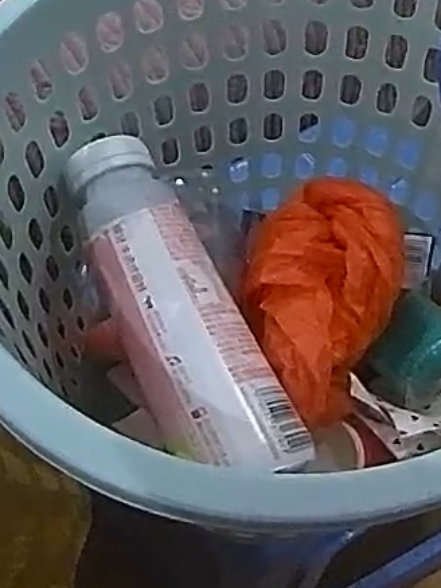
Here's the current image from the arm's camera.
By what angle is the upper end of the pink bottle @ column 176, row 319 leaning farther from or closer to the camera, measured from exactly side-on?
21° farther
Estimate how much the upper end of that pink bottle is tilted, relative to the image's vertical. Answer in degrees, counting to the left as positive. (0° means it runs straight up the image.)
27
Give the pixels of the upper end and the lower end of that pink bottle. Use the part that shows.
column 90, row 142 and column 268, row 489
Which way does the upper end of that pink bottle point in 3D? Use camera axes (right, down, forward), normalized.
[-0.43, -0.83, 0.35]
